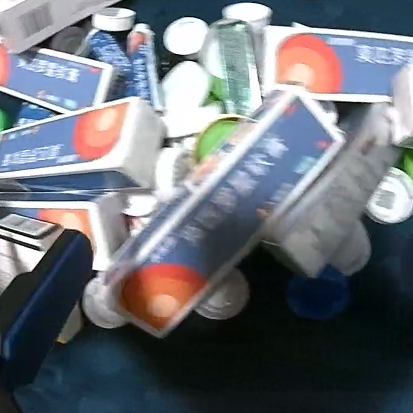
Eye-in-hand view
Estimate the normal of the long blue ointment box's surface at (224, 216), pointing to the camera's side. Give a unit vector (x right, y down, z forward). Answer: [0.13, 0.26, -0.96]
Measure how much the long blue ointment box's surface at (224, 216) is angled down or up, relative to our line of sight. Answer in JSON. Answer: {"direction": "down", "degrees": 17}
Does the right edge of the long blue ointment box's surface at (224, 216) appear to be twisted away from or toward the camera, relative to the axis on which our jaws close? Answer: away
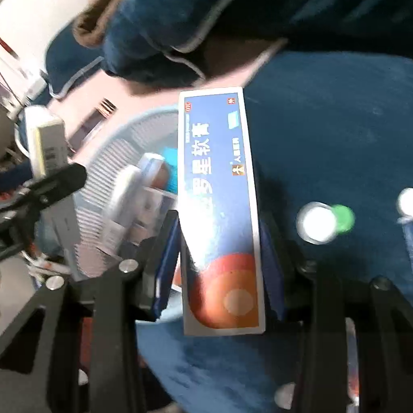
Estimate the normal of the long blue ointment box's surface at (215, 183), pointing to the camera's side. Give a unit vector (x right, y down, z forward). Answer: [-0.10, -0.21, -0.97]
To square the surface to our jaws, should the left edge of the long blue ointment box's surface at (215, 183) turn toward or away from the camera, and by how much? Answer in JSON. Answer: {"turn": "toward", "degrees": 3}
